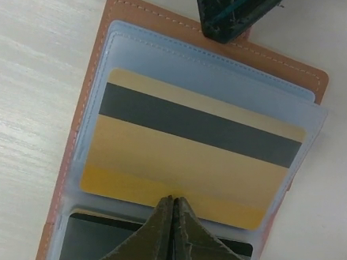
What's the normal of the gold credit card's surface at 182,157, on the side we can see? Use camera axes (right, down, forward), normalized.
(0.12, 0.26, -0.96)
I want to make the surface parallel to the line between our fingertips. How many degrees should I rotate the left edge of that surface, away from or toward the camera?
turn it 7° away from the camera
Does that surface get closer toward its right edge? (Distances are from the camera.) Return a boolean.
false
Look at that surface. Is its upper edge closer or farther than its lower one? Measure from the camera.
closer
